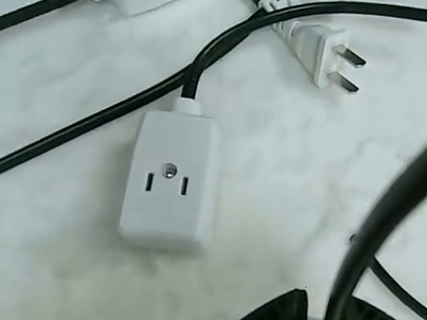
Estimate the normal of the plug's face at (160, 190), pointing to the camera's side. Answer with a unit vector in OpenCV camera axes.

(-0.08, -0.46, -0.89)

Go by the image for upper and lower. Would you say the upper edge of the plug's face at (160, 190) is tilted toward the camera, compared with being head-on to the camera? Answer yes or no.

No.

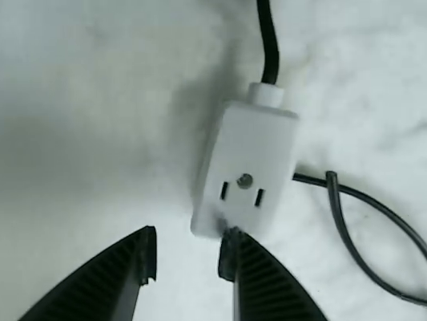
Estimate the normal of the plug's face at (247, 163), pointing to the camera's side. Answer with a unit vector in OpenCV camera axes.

(0.07, 0.19, -0.98)

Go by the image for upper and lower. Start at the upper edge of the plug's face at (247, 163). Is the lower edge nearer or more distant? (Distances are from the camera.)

More distant.

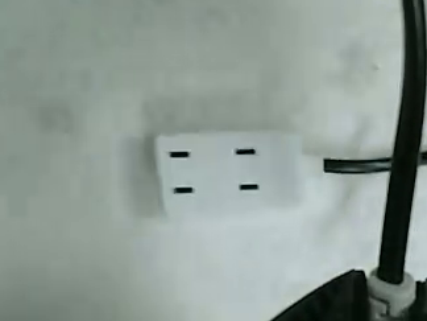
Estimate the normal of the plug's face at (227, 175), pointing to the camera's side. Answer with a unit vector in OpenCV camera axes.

(-0.22, 0.01, -0.98)

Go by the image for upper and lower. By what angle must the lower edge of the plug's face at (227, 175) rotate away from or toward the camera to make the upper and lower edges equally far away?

Turn it 2° toward the camera.

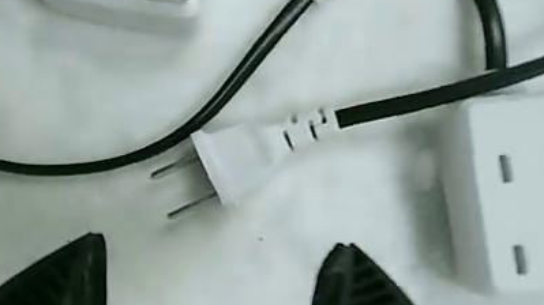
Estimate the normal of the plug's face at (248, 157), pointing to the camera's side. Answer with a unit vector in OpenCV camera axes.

(0.06, -0.11, -0.99)

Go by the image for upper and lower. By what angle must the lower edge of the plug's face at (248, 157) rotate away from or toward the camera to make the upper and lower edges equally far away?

Turn it 6° away from the camera.

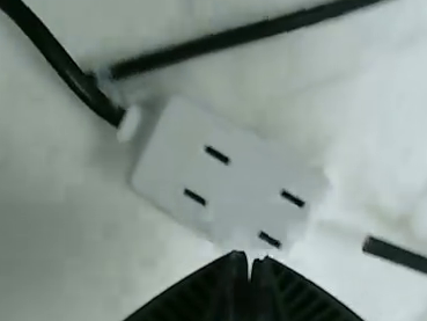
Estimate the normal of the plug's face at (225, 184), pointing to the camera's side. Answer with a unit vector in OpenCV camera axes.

(-0.07, 0.11, -0.99)

